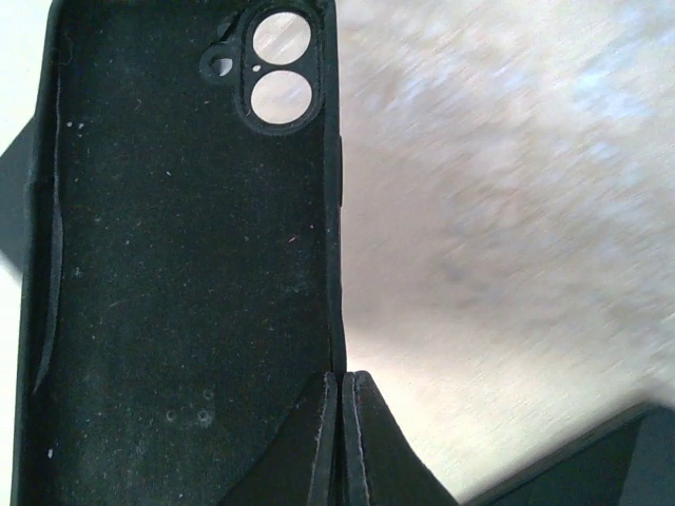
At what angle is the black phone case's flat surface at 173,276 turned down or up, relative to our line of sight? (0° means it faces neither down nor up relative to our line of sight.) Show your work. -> Normal (right, down, forward): [0.01, -0.09, -1.00]
Result: Up by 2 degrees.
